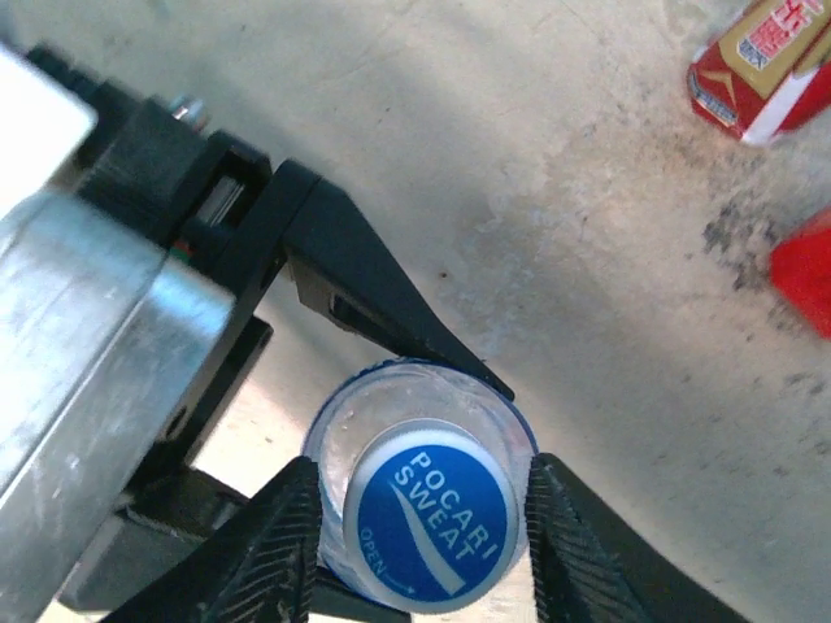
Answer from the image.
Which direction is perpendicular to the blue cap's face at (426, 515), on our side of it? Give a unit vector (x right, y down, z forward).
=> (0.12, -0.11, -0.99)
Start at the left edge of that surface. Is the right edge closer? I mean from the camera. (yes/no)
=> no
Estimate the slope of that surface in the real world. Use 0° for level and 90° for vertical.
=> 7 degrees
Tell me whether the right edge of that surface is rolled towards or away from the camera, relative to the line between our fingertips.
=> away
